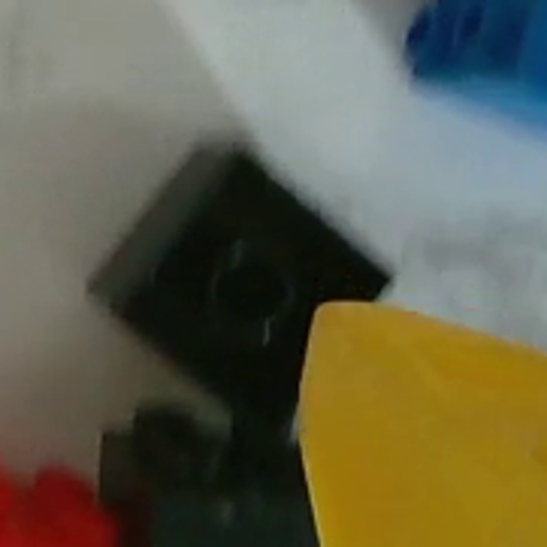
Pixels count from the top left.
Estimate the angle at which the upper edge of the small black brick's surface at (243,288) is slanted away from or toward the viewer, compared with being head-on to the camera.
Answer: 7° toward.
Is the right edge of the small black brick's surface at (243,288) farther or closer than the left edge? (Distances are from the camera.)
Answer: Farther.
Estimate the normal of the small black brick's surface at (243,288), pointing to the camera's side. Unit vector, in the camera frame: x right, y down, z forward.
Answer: x=0.32, y=0.11, z=-0.94
